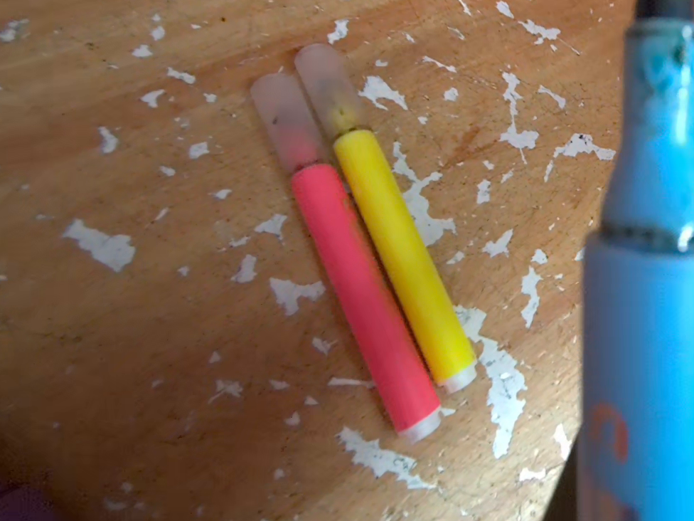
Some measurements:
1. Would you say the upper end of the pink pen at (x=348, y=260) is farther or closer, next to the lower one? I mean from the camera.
Farther
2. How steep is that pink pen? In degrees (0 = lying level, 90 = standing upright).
0°
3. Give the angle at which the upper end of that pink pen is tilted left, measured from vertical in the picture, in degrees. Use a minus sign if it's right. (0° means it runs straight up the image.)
23
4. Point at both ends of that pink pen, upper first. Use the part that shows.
(x=269, y=75) and (x=425, y=436)
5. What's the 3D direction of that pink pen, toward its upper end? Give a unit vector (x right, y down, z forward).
[-0.40, -0.91, 0.15]
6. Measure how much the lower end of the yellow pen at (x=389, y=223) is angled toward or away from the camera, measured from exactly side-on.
12° toward the camera
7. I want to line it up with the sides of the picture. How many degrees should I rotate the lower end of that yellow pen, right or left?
Turn it 24° left
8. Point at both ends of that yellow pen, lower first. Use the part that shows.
(x=462, y=388) and (x=310, y=45)
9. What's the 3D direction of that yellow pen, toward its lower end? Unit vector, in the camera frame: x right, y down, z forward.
[0.40, 0.90, -0.16]
